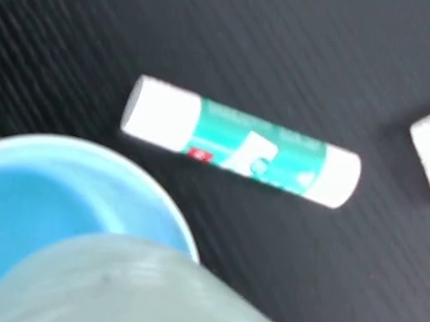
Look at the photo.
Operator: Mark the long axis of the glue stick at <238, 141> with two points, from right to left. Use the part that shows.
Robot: <355, 188> and <130, 97>
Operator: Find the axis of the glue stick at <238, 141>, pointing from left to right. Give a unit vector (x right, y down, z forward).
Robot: (0.86, 0.37, 0.35)
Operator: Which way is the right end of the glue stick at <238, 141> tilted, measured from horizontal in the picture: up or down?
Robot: Down.
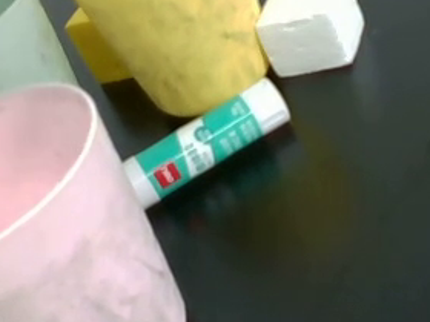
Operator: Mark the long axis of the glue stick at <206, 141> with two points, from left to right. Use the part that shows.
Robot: <130, 186> and <281, 97>
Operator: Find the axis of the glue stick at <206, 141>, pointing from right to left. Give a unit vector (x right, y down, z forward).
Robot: (-0.86, 0.51, -0.03)
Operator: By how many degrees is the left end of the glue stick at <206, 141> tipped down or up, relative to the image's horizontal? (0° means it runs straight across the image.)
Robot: Down by 31°.
